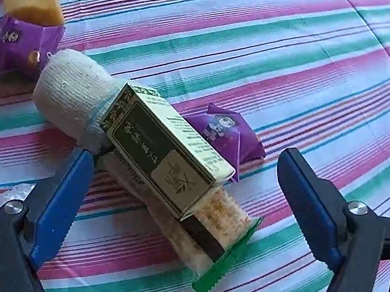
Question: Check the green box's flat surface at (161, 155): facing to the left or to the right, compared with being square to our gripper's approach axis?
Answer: To the left.

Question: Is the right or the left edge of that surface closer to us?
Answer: The right edge.

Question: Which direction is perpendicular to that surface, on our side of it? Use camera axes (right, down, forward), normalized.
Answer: (-0.41, 0.08, -0.91)

